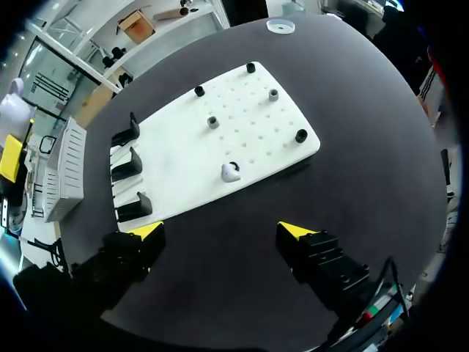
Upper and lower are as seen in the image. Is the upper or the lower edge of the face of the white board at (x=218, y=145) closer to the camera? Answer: the lower edge
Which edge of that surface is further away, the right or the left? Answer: the left edge
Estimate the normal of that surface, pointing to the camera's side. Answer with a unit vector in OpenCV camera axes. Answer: [-0.20, -0.18, -0.96]
